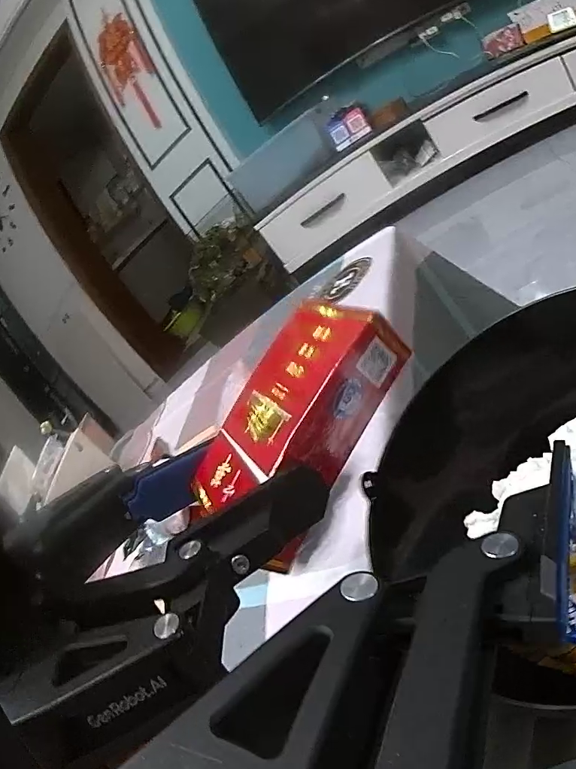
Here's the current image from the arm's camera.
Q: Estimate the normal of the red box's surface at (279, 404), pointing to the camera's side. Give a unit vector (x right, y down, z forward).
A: x=-0.73, y=-0.50, z=-0.48
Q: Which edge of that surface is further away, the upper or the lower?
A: Upper
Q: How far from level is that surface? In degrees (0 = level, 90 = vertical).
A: 9 degrees
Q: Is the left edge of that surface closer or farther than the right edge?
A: Farther
